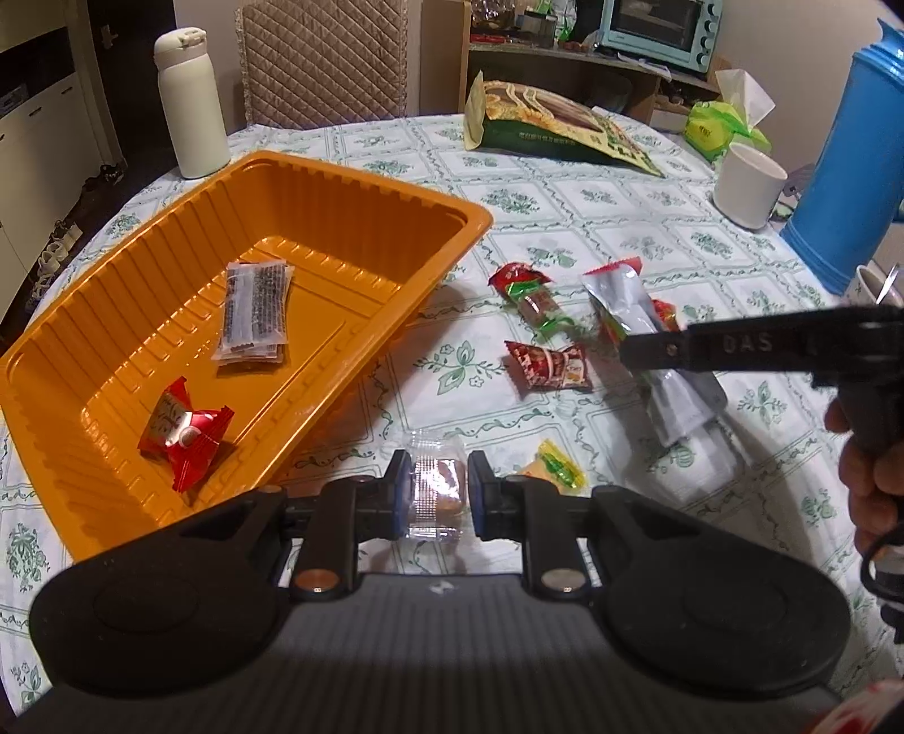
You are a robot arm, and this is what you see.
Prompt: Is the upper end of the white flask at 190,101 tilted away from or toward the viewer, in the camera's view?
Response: Toward the viewer.

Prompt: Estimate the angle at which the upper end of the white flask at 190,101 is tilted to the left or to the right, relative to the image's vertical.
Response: 11 degrees to the left.

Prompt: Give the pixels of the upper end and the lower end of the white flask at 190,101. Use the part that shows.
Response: 178,27 and 207,175

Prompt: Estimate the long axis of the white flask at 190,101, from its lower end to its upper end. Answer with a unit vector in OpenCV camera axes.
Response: [0.07, -0.61, -0.79]

